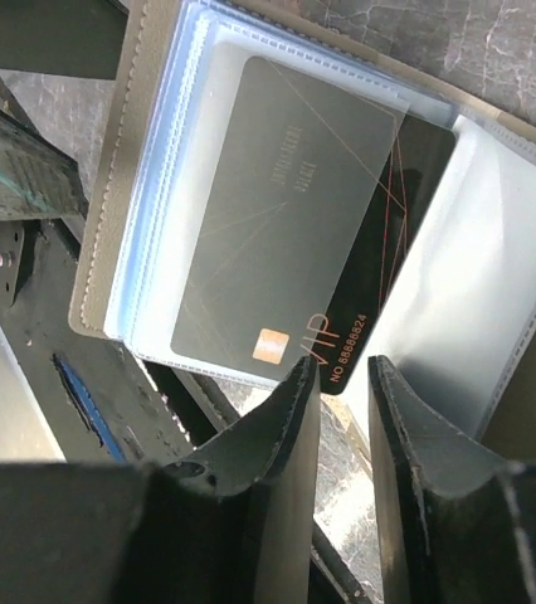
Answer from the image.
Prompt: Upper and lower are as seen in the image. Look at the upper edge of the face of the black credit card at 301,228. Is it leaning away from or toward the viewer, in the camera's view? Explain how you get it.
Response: Normal (right, down, forward): x=-0.10, y=0.43, z=-0.90
Result: Toward.

